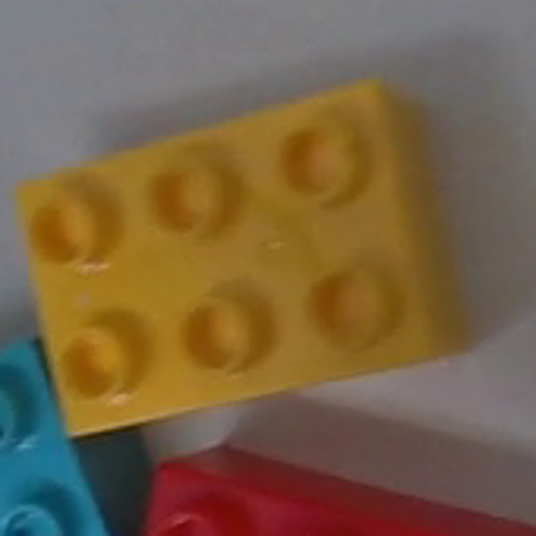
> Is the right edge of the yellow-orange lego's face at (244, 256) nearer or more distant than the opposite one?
Nearer.
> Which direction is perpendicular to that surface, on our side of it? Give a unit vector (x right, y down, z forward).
x=-0.34, y=-0.02, z=-0.94
